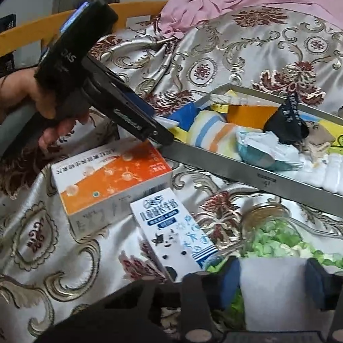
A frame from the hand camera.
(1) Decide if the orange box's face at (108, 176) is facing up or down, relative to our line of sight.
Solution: up
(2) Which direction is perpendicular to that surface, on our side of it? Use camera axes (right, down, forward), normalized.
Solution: [0.11, -0.69, -0.71]
